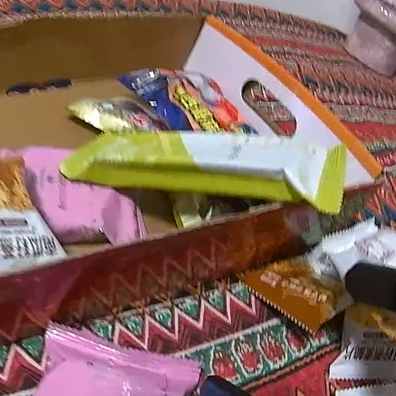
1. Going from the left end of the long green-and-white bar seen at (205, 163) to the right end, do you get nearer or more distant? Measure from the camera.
nearer
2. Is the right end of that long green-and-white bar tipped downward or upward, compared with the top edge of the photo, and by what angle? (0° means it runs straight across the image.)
4 deg downward
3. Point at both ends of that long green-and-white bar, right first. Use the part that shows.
(347, 178) and (60, 159)
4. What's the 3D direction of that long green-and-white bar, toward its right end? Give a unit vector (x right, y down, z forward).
(0.94, 0.08, -0.34)
